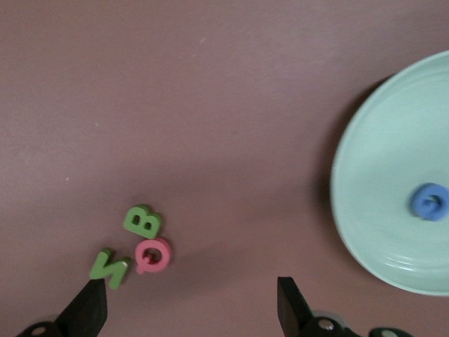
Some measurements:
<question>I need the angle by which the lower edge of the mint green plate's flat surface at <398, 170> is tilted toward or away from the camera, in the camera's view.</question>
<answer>Away from the camera by 11 degrees</answer>
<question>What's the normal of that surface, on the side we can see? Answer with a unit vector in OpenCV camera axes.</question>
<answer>x=0.01, y=0.16, z=-0.99</answer>
